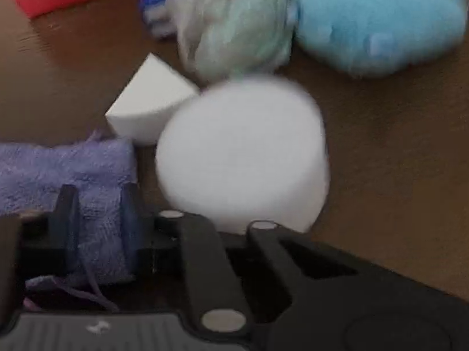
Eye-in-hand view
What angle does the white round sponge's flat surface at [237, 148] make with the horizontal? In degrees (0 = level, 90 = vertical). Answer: 4 degrees
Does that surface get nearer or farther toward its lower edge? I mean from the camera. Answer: Nearer
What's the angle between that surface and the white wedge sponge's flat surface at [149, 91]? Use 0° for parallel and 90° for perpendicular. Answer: 3 degrees
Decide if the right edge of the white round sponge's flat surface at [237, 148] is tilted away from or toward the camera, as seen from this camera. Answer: Toward
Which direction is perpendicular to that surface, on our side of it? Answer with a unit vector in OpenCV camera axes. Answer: [-0.20, -0.52, -0.83]
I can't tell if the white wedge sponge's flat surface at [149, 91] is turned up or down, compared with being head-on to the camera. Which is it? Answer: Up
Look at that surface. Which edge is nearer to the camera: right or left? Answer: Right
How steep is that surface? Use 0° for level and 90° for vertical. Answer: 1 degree
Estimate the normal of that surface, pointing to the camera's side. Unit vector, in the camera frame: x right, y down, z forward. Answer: [-0.19, -0.57, -0.80]
